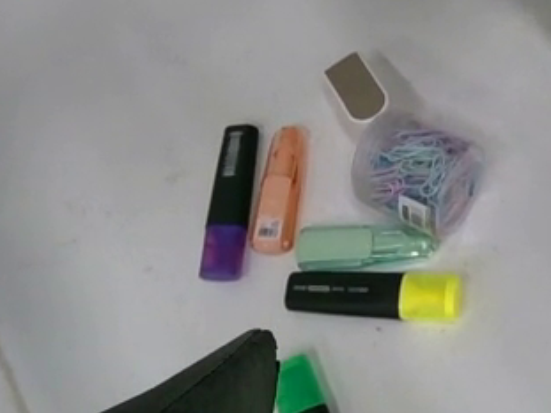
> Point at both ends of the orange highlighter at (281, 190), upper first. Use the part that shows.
(291, 125) and (270, 254)
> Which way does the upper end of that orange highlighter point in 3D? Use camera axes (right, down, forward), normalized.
[0.15, -0.91, 0.38]
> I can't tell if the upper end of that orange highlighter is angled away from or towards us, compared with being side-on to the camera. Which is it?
away from us
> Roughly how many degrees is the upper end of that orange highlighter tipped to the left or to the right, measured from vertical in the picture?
to the right by 9°
